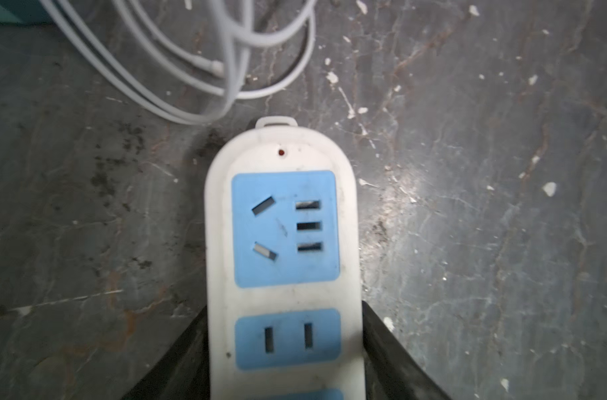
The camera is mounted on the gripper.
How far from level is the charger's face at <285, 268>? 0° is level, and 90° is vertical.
3°
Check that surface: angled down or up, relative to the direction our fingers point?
Up
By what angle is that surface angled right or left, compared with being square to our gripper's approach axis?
7° right
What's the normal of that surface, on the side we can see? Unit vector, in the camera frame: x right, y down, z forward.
(0.19, -0.03, -0.98)
